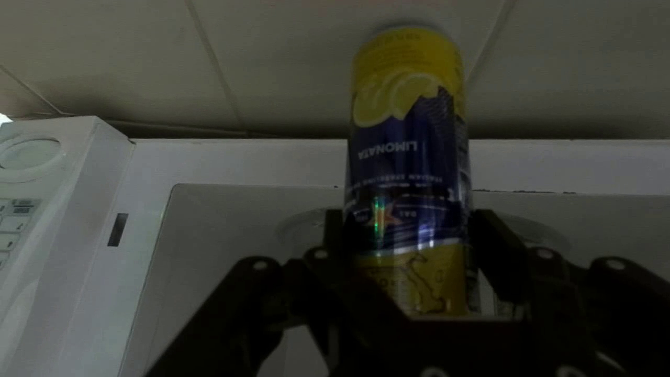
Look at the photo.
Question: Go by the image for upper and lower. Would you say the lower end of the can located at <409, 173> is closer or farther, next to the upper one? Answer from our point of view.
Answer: Closer.

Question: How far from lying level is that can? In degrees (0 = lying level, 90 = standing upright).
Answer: 86°.

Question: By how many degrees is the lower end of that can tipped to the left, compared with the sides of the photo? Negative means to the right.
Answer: -2

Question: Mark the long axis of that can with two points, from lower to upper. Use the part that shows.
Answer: <414, 315> and <404, 26>

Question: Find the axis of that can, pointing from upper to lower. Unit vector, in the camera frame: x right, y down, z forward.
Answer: [-0.03, 0.94, -0.34]

